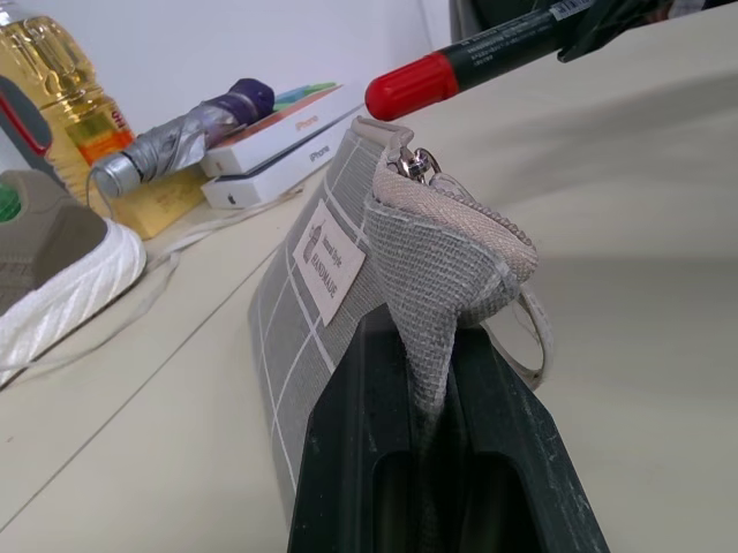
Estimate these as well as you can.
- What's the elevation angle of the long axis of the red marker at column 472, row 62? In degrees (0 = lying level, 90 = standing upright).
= 1 degree
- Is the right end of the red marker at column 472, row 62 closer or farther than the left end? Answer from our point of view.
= farther
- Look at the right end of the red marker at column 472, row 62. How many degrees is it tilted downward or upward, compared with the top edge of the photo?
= up by 23 degrees
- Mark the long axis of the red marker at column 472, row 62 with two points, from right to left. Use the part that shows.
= column 595, row 9 and column 367, row 107
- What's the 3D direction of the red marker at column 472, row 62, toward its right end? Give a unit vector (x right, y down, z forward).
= x=0.88, y=-0.45, z=0.17
